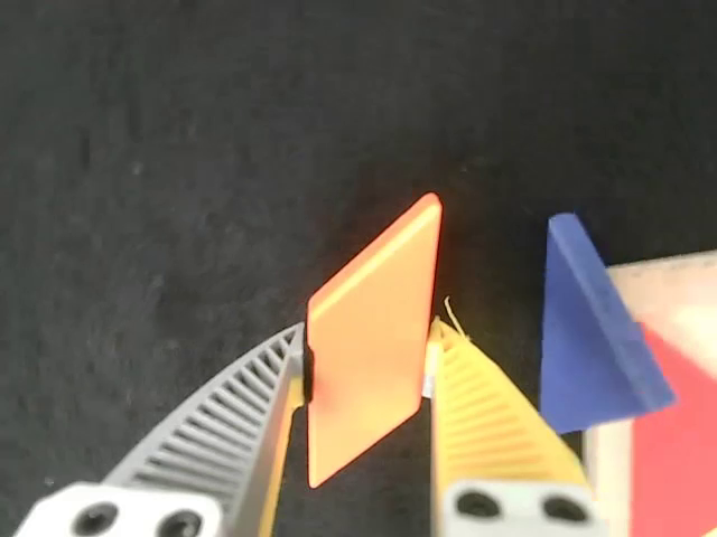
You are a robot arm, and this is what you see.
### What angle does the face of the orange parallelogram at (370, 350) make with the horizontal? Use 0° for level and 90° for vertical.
9°

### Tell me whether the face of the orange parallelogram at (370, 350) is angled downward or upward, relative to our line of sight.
down

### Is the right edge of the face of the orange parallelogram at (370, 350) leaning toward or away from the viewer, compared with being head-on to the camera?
away

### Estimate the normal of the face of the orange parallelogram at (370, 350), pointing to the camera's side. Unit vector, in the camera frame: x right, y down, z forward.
(0.13, 0.48, -0.87)

